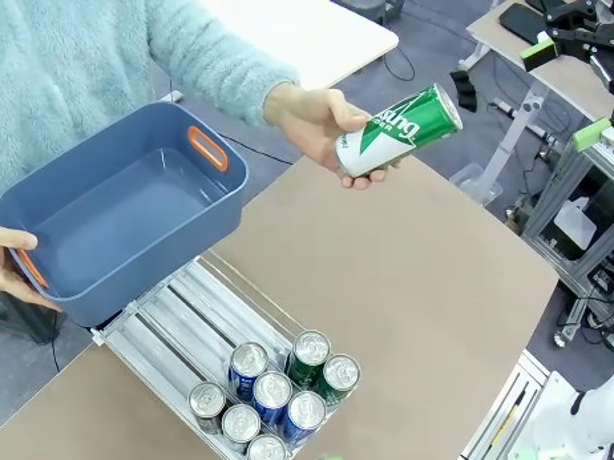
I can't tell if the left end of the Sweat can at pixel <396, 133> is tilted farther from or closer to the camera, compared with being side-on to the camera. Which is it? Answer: Farther from the camera
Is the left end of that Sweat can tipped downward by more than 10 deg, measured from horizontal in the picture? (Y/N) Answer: Y
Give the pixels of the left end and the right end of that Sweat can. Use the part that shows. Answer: <340, 163> and <452, 104>
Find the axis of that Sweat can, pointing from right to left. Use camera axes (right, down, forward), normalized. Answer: (-0.79, 0.38, 0.49)
